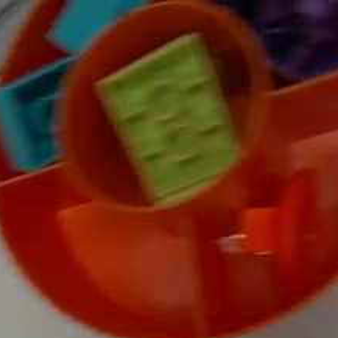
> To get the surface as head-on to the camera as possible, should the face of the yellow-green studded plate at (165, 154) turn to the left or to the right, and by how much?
Turn it 4 deg right.
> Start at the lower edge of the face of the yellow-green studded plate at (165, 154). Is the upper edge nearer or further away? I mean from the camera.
Nearer.
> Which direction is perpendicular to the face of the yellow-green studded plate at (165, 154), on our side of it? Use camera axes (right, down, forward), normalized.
x=-0.07, y=0.35, z=-0.93
